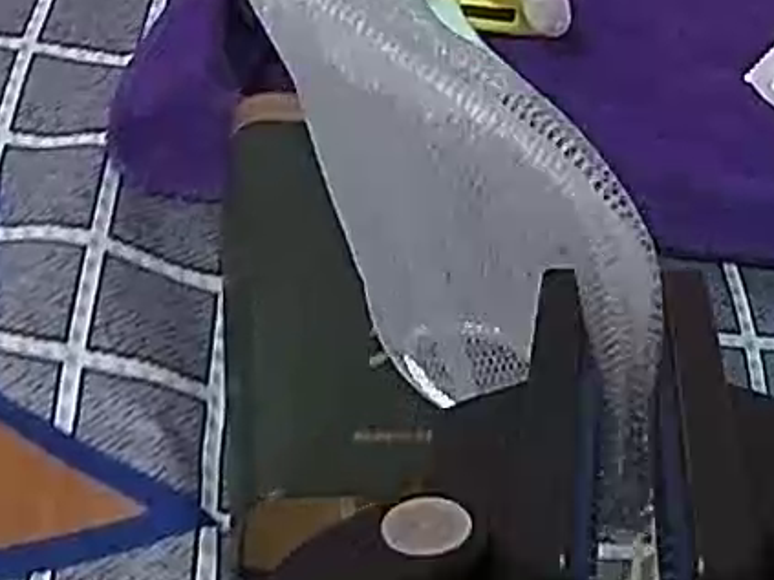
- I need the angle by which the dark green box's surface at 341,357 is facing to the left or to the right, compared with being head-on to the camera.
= To the right by 4 degrees.
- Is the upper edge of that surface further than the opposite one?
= Yes.
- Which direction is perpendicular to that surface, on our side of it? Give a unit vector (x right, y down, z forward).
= x=0.10, y=-0.55, z=-0.83
